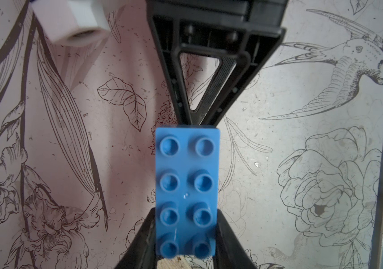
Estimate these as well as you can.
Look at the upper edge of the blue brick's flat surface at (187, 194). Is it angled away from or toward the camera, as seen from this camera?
toward
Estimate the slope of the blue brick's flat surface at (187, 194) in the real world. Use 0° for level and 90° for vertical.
3 degrees
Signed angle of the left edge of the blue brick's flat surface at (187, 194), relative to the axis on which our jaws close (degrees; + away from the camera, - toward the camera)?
0
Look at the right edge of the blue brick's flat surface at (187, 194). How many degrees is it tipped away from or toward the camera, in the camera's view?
0 degrees
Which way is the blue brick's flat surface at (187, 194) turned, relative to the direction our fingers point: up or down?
up
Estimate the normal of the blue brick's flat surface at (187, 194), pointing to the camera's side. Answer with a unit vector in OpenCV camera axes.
[0.03, 0.10, -0.99]
